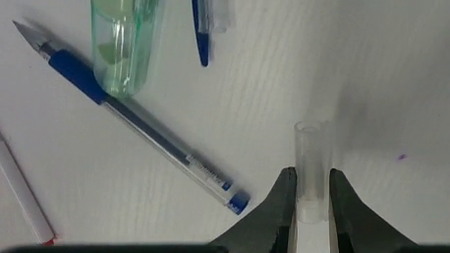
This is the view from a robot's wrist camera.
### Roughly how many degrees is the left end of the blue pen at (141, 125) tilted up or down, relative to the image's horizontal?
up by 38°

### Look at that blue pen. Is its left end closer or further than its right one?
further

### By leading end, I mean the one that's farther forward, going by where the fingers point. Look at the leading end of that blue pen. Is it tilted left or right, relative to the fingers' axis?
left

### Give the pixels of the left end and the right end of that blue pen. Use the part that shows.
(11, 23) and (245, 207)

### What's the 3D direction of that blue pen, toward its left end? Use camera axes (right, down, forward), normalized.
x=-0.77, y=-0.63, z=0.07

